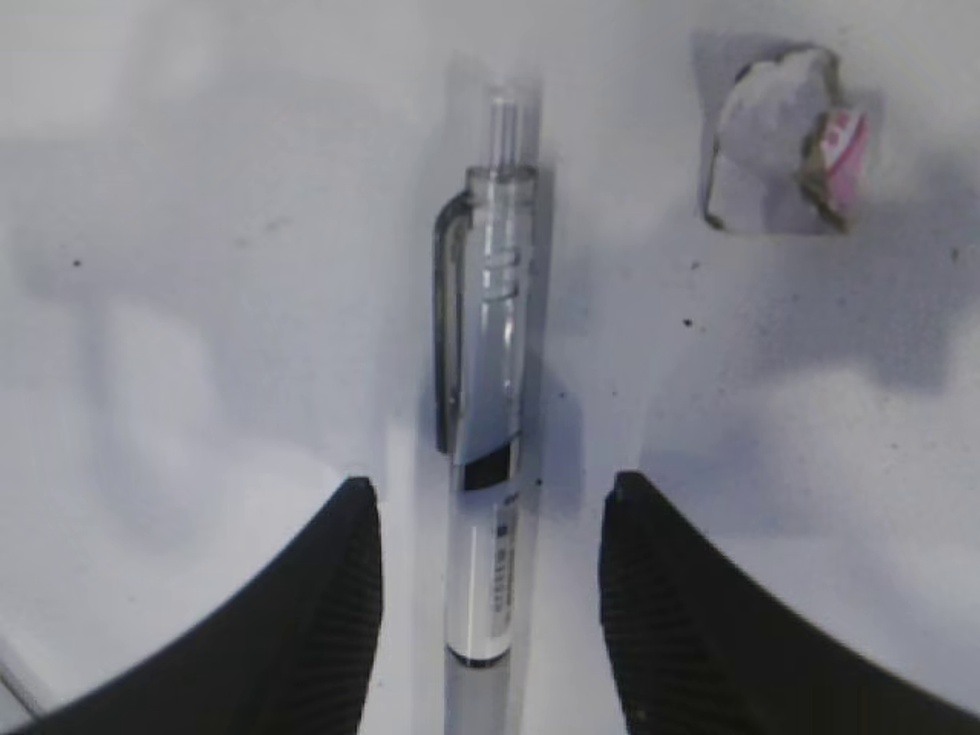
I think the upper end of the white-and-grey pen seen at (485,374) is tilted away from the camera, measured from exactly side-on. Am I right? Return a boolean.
false
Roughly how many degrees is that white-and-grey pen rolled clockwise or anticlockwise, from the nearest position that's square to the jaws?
1 deg clockwise
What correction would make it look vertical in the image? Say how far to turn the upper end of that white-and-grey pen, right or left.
turn it 1 deg left
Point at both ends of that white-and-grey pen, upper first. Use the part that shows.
(490,92) and (478,668)
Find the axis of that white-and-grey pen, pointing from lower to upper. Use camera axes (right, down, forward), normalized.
(0.02, -0.95, -0.30)
